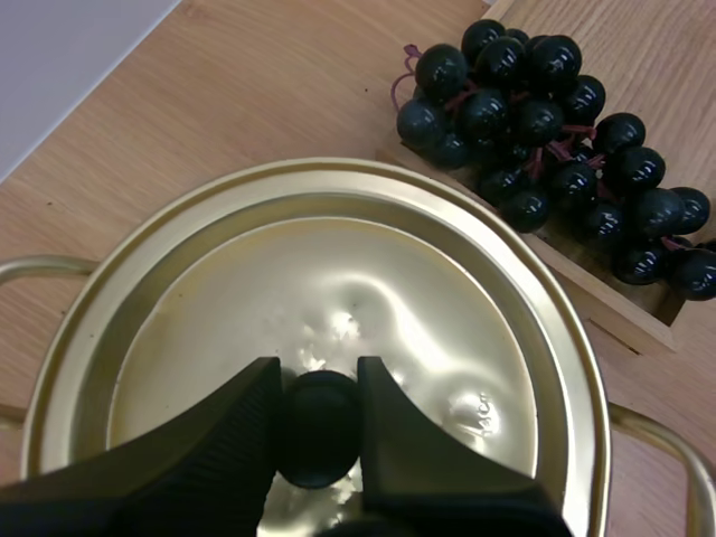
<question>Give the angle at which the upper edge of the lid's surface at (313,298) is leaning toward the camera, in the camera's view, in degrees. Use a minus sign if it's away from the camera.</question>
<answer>-7</answer>
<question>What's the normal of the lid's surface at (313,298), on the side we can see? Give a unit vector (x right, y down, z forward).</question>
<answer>x=0.02, y=-0.19, z=-0.98</answer>
